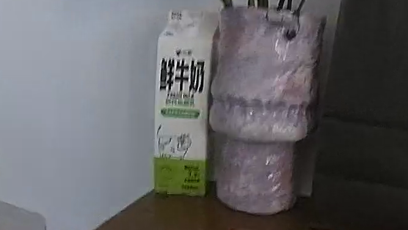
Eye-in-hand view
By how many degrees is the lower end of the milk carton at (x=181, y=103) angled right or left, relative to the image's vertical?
1° left
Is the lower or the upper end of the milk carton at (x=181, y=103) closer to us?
the upper end
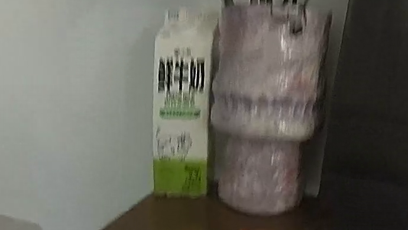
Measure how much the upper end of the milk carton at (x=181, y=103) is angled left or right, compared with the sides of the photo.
1° right
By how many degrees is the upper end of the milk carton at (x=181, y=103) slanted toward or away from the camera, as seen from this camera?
8° toward the camera
